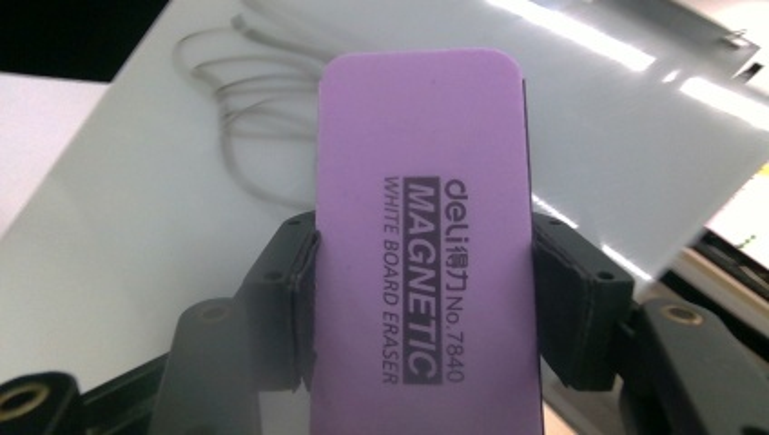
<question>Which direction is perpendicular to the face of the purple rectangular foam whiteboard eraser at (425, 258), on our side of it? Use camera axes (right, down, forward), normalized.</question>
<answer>[-0.12, -0.11, -0.99]</answer>
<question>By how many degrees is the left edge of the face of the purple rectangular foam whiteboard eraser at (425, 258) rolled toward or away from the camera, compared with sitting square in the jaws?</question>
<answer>away from the camera by 8 deg</answer>
